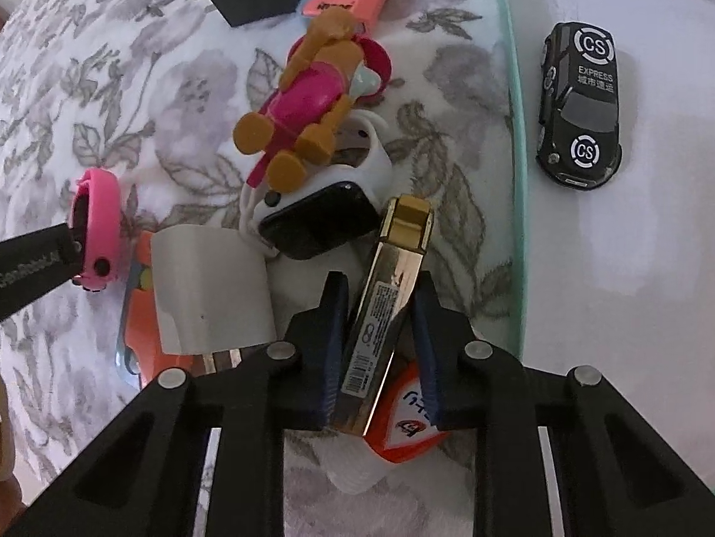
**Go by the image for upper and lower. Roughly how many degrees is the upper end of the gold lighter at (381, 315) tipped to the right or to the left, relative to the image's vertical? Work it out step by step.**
Ends: upper (414, 196); lower (345, 432)
Result: right by 16°

